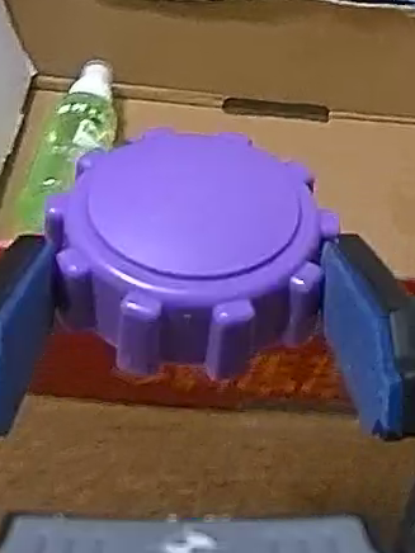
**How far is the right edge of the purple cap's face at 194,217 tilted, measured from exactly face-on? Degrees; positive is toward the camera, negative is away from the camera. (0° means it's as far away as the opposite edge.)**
-3

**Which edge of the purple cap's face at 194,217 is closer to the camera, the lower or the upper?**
Lower.

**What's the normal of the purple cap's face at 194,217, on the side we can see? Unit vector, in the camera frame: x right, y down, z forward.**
x=0.05, y=-0.67, z=-0.74

